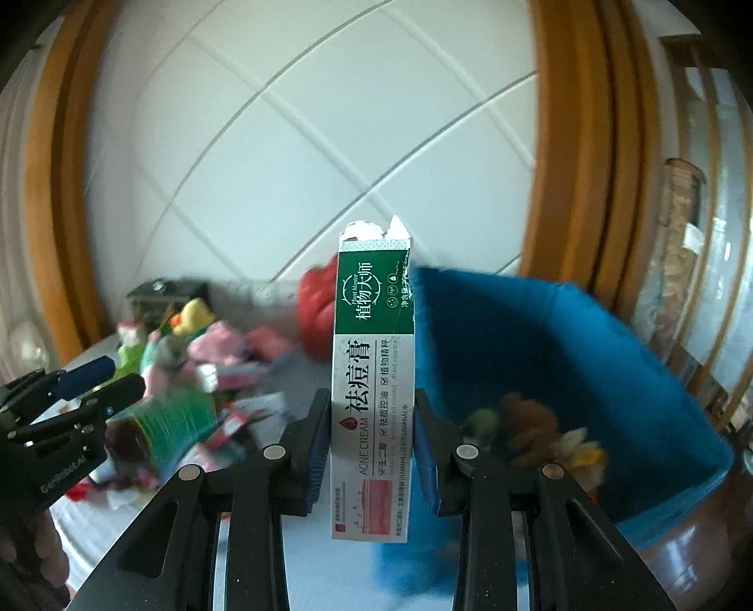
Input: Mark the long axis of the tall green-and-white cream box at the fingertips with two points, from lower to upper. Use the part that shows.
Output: <367, 543> and <379, 216>
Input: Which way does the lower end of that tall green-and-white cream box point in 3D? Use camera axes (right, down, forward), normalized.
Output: [-0.03, 0.97, -0.22]
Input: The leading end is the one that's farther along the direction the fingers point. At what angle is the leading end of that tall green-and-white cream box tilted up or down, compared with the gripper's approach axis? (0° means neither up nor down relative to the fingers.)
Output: 65° up
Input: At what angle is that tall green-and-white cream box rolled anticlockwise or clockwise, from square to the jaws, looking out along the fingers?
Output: 2° clockwise
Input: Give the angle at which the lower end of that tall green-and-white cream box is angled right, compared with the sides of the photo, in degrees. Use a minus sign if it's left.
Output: -2
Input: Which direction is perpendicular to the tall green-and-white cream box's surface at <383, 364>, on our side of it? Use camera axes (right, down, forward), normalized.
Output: [-0.09, -0.22, -0.97]
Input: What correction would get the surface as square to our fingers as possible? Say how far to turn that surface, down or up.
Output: Turn it 25° down
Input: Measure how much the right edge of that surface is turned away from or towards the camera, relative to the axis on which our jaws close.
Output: 6° towards
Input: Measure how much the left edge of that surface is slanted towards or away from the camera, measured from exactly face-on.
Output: 4° away
